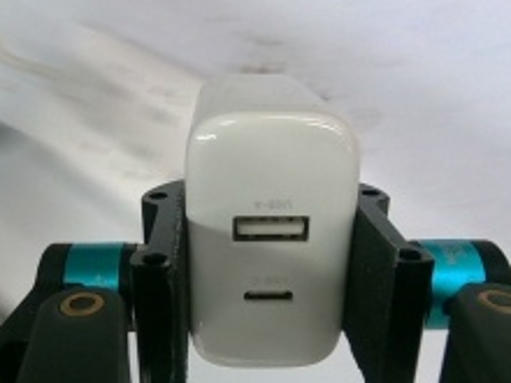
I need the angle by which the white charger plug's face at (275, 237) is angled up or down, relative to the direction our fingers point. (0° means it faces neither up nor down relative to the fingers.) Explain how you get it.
Normal (right, down, forward): x=0.07, y=0.26, z=-0.96
Fingers: x=-0.09, y=-0.25, z=0.96
Result: Down by 1°
